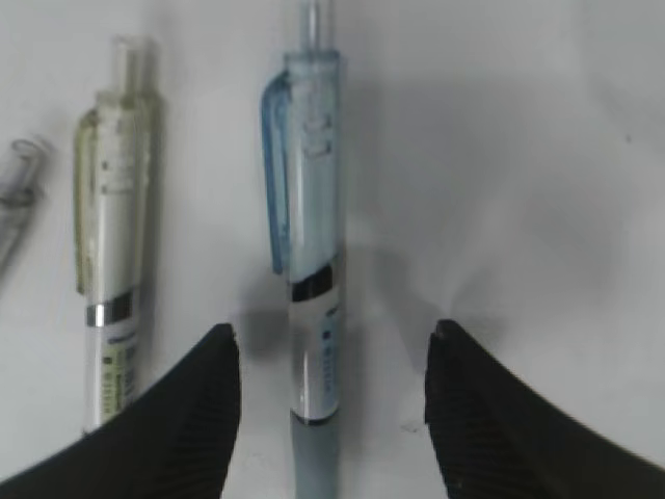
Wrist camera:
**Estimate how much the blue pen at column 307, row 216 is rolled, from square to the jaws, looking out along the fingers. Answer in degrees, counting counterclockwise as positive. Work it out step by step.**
Ends: upper column 297, row 0; lower column 317, row 426
Axis, lower to upper (right, down, forward): (-0.03, -0.95, -0.31)
Fingers: (-0.02, -0.45, 0.89)
Result: 2

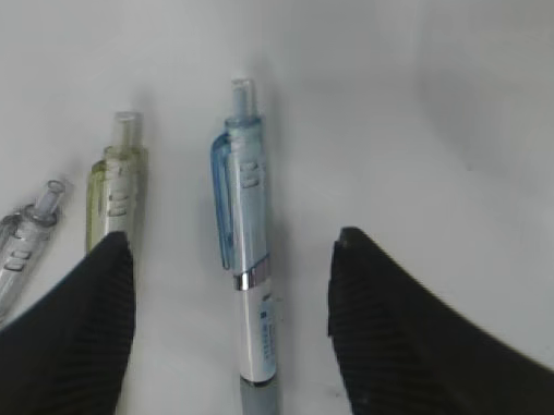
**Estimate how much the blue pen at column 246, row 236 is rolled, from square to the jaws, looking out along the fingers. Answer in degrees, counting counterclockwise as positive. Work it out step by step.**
Ends: upper column 233, row 80; lower column 260, row 414
Axis, lower to upper (right, down, forward): (-0.06, -0.95, -0.30)
Fingers: (-0.10, -0.53, 0.84)
Result: 5

